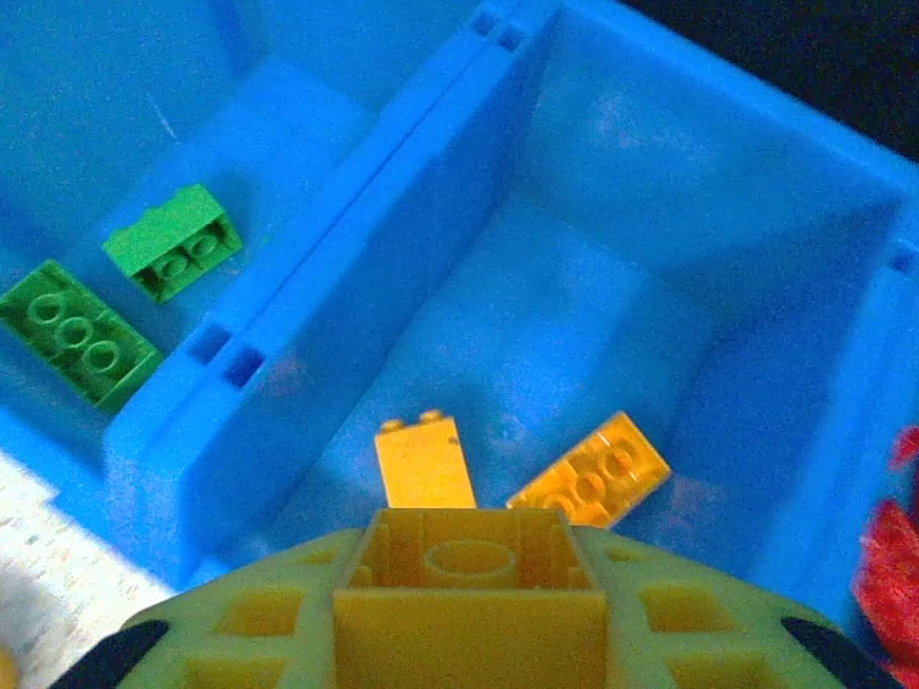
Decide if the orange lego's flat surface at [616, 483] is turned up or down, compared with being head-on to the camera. Up
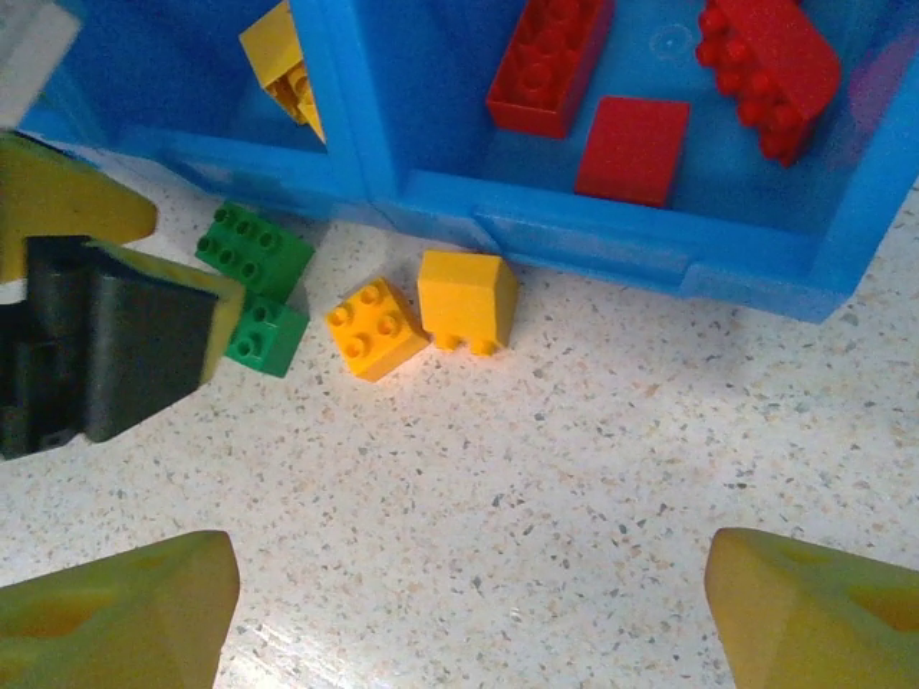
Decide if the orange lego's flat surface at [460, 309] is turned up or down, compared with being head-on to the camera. Down
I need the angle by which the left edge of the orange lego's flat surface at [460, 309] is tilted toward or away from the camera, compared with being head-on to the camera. 25° away
